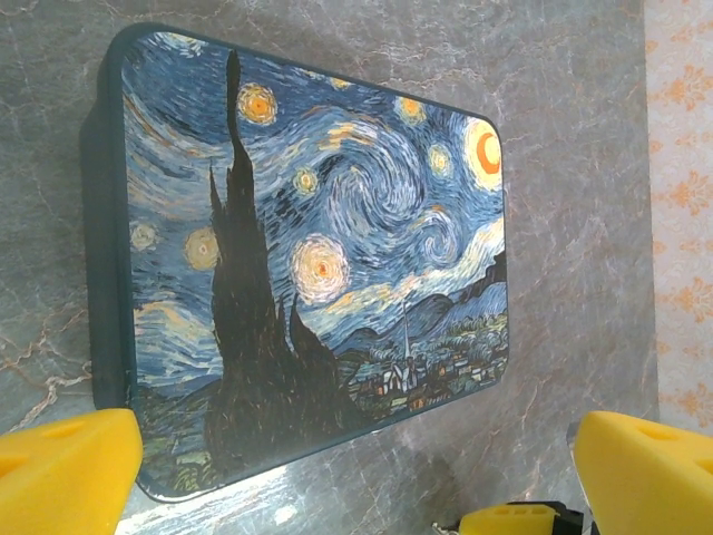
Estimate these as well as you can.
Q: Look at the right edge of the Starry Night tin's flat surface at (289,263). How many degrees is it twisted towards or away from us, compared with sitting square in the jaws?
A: away by 40°
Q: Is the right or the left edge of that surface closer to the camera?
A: left
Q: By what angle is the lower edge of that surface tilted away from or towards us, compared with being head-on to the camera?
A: 0°
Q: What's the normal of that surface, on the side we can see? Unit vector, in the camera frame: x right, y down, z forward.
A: (0.64, 0.00, -0.77)
